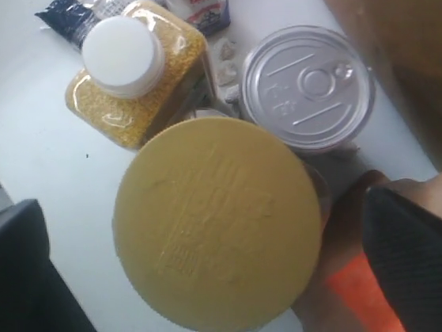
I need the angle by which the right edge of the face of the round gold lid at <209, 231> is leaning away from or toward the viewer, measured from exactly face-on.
Toward the viewer by 4 degrees
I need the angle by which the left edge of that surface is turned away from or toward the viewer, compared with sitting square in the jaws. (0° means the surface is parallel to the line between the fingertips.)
Away from the viewer by 7 degrees
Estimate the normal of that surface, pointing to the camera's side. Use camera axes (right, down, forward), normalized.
[-0.04, -0.03, -1.00]
